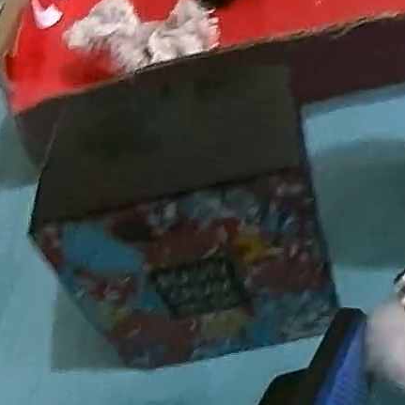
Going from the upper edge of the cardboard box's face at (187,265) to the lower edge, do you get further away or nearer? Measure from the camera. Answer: further away
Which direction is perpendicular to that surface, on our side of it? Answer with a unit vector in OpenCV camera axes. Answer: [0.01, 0.71, -0.71]
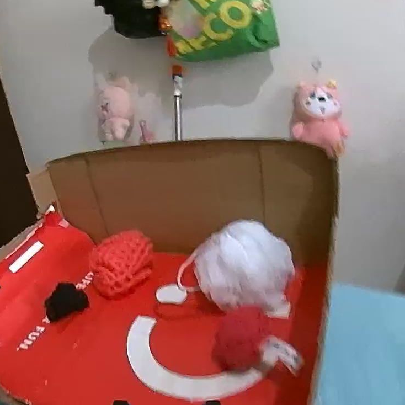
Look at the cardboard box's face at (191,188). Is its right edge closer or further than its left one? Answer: closer
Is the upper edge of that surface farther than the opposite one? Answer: no
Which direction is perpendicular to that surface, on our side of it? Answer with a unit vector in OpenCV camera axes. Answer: [-0.35, 0.36, -0.86]
